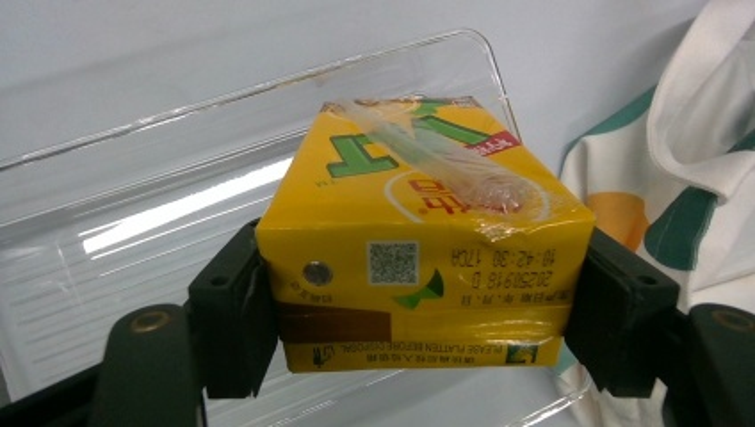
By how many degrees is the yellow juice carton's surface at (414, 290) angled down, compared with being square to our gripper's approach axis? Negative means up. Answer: 7
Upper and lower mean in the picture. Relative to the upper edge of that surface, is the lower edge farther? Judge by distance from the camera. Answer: Yes
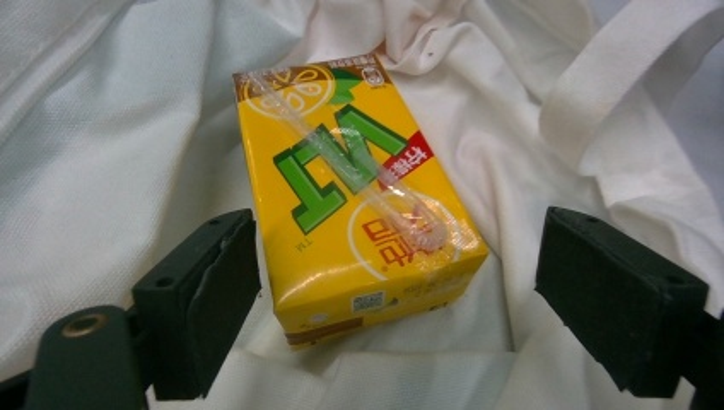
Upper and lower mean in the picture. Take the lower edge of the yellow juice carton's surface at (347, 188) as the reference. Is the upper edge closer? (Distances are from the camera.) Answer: No
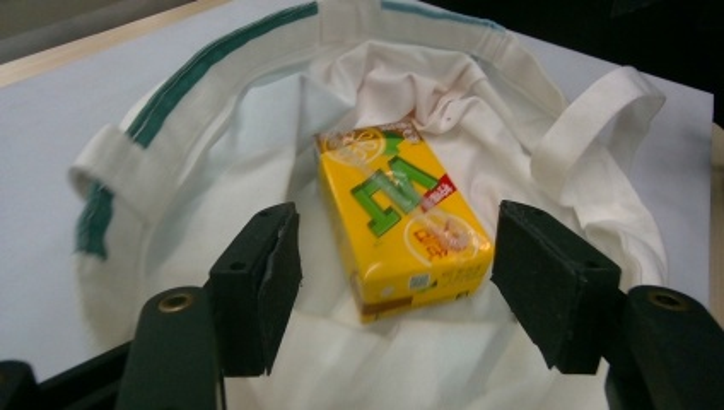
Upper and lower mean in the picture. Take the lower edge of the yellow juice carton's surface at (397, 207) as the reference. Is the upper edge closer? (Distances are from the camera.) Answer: No
